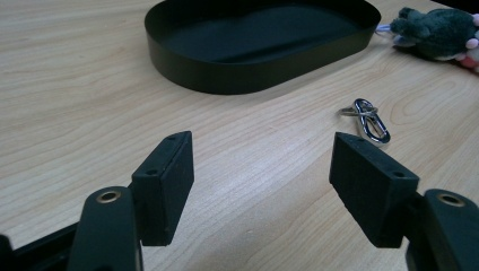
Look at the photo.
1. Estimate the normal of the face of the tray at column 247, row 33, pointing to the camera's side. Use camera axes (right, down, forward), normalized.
[0.11, -0.66, -0.74]
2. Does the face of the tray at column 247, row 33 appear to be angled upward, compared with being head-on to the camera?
yes
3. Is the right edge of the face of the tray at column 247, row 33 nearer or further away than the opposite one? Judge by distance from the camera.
further away
